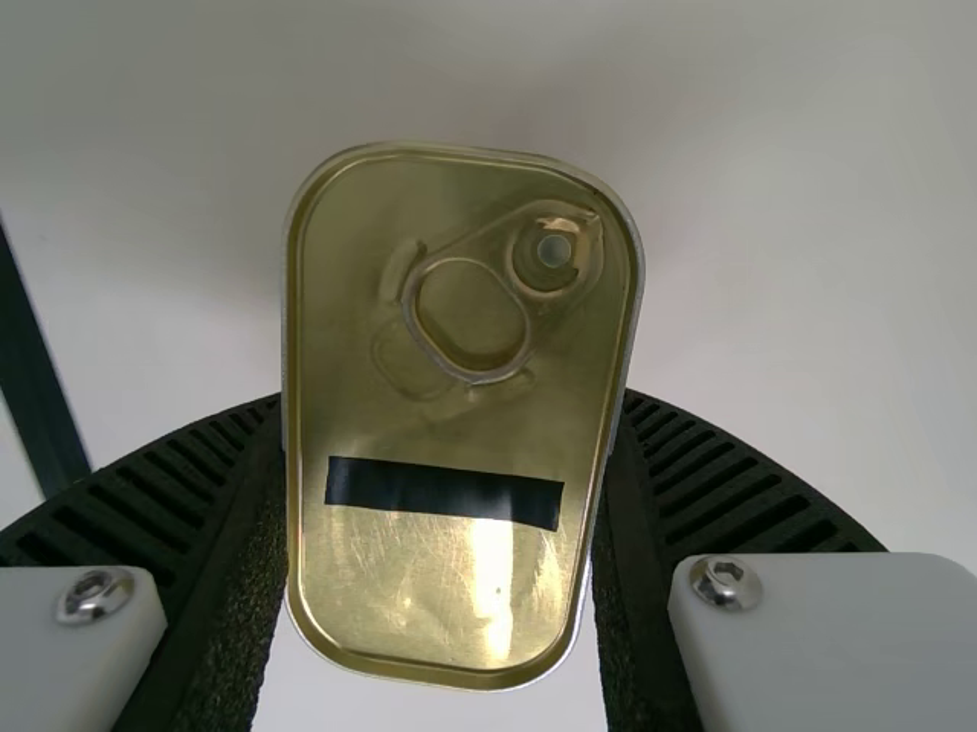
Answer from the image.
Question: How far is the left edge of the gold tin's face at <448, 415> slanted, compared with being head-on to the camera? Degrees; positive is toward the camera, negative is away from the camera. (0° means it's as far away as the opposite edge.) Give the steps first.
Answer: Normal (right, down, forward): [-0.03, 0.18, -0.98]
Result: -6

